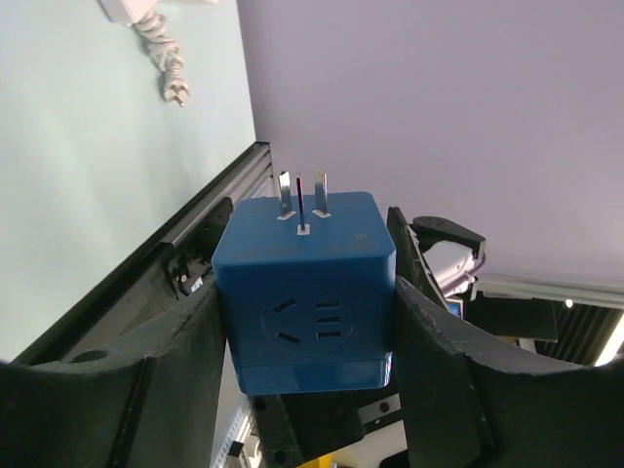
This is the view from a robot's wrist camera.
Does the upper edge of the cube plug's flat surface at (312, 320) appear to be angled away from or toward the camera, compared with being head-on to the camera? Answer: toward
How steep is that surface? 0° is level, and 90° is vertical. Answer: 74 deg
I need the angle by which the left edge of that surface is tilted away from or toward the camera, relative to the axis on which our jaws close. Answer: 1 deg toward
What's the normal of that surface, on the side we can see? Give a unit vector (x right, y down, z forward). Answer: (0.01, 0.44, -0.90)
